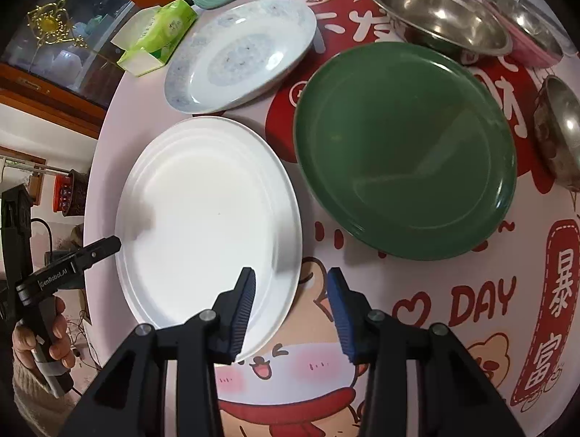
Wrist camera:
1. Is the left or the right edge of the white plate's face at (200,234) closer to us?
right
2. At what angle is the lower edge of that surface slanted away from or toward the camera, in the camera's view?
1° toward
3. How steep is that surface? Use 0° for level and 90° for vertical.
1°
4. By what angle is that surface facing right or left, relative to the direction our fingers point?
18° left
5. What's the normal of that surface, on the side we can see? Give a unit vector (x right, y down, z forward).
(-0.29, -0.08, -0.95)
